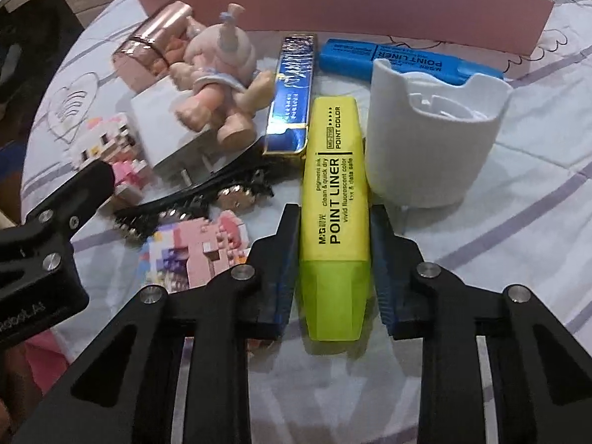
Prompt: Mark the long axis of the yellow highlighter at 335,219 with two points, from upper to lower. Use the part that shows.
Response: 338,96 and 331,341

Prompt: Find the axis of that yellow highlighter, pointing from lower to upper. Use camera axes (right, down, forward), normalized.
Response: x=0.08, y=-0.95, z=0.31

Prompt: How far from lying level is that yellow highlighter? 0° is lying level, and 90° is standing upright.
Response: 3°

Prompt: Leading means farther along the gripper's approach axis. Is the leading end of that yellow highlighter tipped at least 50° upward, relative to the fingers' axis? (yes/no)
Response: no

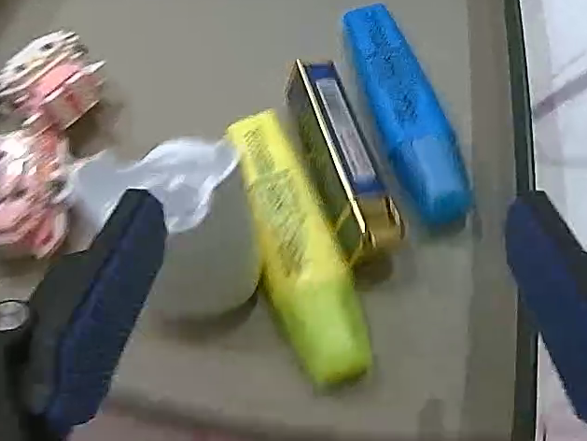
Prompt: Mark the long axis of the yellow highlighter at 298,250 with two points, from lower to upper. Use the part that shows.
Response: 343,385 and 256,113

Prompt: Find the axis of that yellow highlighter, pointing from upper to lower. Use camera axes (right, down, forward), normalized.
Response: x=0.27, y=0.86, z=-0.44

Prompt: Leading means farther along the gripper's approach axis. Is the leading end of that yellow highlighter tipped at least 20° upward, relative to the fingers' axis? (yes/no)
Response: yes

